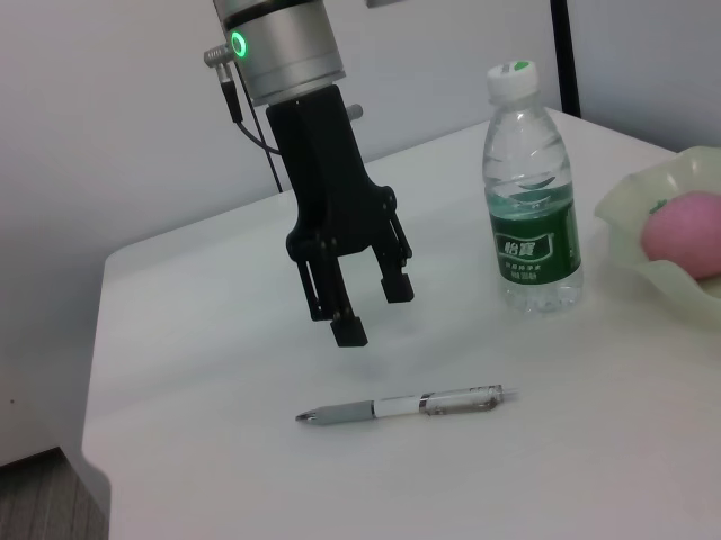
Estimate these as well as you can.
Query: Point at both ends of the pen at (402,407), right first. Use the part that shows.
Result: (510,396) and (296,418)
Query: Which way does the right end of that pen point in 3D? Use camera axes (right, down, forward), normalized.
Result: [0.96, -0.14, -0.23]
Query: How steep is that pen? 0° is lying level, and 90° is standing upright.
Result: 1 degree
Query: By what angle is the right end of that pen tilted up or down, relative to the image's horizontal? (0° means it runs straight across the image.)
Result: 6 degrees up
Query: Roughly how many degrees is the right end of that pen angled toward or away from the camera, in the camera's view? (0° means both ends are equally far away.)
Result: 11 degrees toward the camera
